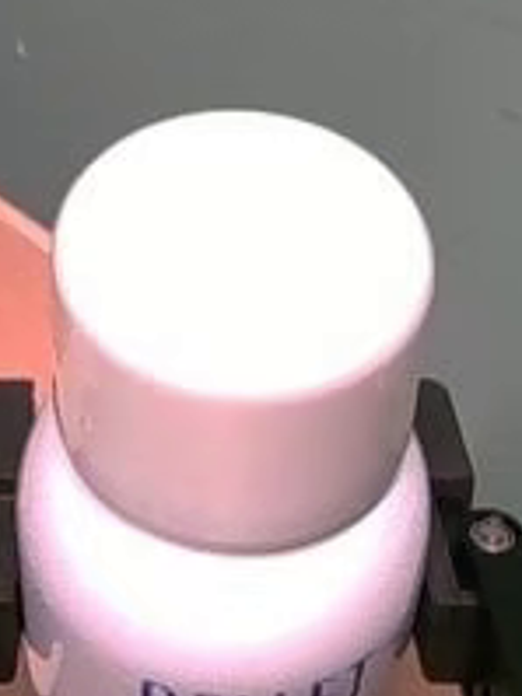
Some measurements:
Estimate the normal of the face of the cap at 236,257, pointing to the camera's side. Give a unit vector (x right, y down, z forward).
x=0.06, y=-0.61, z=-0.79
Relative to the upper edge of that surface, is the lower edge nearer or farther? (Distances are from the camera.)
nearer
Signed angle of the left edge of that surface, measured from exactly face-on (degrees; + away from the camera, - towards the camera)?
-4
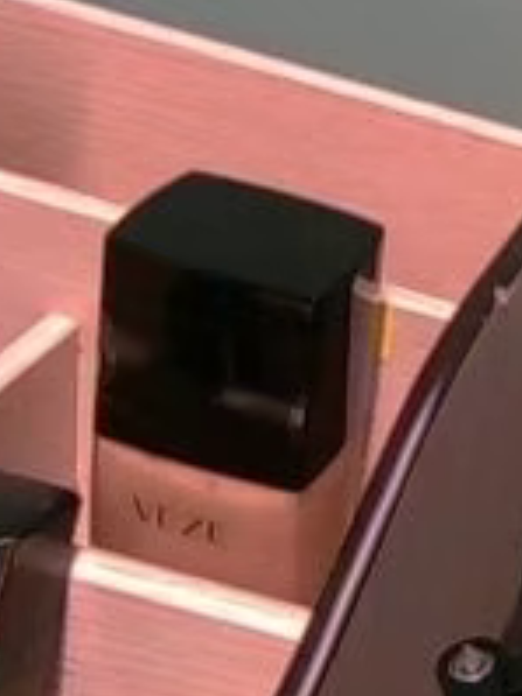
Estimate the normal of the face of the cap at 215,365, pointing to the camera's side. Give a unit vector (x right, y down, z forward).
x=-0.43, y=0.52, z=-0.74
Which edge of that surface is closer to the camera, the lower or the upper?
upper
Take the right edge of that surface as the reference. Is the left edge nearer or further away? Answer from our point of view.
further away
